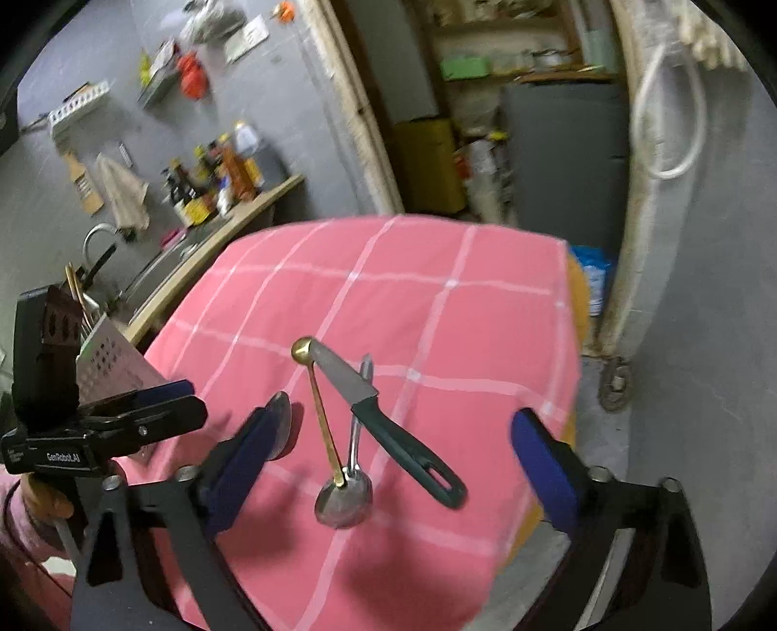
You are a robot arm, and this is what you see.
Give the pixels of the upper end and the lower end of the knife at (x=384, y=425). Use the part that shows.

(x=311, y=340) and (x=461, y=505)

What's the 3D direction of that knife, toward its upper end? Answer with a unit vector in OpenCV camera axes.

(-0.58, -0.42, 0.70)

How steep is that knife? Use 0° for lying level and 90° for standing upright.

3 deg

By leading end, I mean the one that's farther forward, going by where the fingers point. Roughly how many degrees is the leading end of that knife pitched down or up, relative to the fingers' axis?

Up by 18 deg

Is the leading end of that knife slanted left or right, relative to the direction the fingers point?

Left

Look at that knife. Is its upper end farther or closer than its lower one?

Farther

